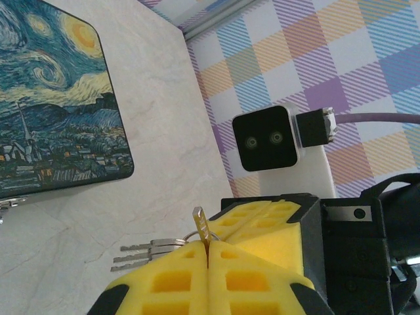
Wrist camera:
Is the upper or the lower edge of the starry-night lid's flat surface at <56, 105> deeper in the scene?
the upper edge
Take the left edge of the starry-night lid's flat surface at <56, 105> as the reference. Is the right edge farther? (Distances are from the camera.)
yes
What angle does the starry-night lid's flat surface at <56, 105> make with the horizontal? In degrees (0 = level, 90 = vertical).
0 deg
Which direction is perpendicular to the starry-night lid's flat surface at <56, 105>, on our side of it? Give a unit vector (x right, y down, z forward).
x=0.86, y=-0.29, z=-0.43
